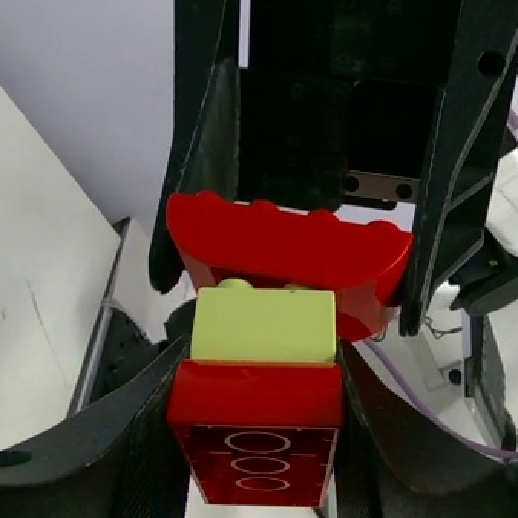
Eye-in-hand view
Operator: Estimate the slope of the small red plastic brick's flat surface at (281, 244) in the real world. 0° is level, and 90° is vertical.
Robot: 73°
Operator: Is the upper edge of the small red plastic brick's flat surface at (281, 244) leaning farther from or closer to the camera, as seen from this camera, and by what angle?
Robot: 32° farther
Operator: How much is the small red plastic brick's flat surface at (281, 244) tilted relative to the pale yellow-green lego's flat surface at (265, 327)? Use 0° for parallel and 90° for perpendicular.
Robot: 6°
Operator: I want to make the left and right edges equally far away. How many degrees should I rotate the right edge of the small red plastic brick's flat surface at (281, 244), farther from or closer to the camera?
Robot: Turn it 6° farther from the camera
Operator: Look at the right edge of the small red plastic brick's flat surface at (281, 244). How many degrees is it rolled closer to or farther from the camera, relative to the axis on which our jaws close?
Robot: 5° closer
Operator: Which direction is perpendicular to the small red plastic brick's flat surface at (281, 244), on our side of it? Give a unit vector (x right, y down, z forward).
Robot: x=-0.12, y=-0.51, z=-0.85
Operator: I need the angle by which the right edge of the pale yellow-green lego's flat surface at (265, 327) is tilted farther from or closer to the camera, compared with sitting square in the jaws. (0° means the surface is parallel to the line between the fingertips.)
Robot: 1° farther
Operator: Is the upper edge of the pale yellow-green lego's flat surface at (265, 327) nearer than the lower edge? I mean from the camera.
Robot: Nope
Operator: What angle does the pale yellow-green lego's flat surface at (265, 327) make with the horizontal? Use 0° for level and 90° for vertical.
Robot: 67°
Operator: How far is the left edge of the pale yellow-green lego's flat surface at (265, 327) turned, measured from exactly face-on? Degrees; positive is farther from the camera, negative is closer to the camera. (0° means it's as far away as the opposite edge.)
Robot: 1
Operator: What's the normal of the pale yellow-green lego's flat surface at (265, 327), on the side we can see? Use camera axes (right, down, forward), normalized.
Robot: x=-0.03, y=-0.52, z=-0.86
